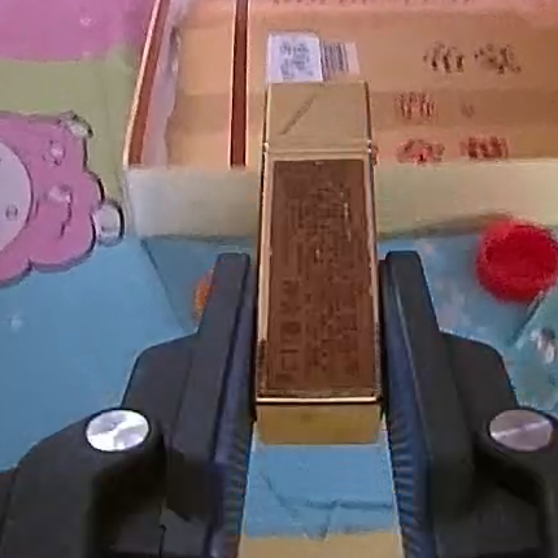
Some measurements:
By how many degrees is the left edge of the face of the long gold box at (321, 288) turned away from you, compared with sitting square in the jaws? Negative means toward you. -1
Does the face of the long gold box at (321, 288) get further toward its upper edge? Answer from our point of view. yes
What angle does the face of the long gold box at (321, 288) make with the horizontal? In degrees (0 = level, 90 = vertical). 16°
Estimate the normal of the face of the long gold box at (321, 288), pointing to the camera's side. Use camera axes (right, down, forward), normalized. [-0.02, -0.45, -0.89]
